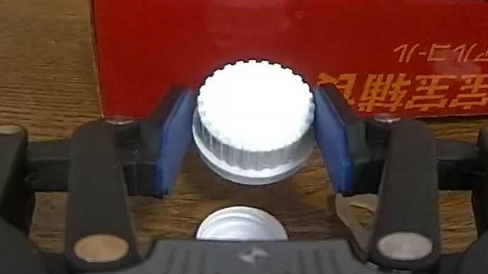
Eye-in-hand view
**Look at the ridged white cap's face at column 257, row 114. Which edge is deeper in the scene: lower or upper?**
The upper edge

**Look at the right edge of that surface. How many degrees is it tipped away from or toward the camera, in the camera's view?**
2 deg away from the camera

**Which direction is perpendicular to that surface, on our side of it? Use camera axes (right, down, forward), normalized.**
(0.01, -0.52, -0.85)

